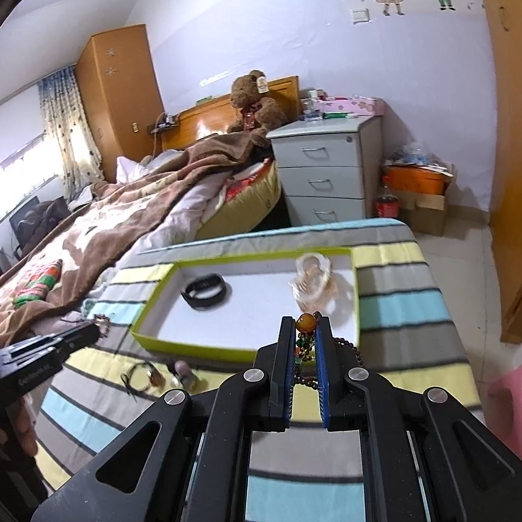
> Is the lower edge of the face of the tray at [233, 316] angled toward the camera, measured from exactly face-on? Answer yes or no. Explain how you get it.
Normal (right, down, forward): [-0.26, -0.77, -0.58]
Result: yes
